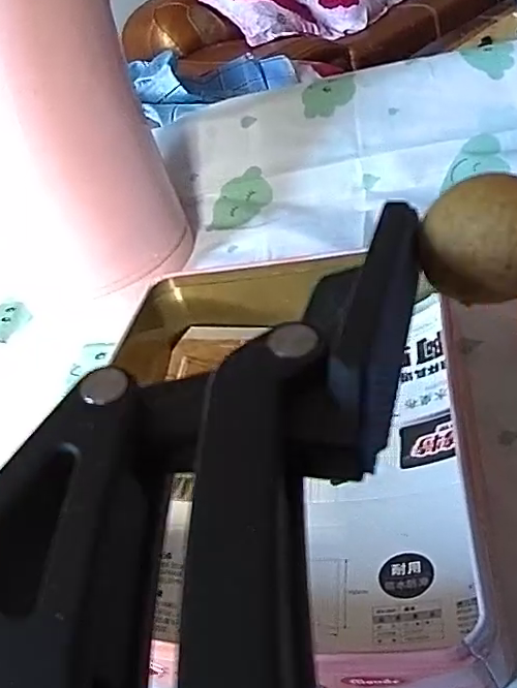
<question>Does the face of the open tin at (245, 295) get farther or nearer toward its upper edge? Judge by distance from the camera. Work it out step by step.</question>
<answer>Normal (right, down, forward): [-0.20, 0.67, -0.72]
Result: nearer</answer>
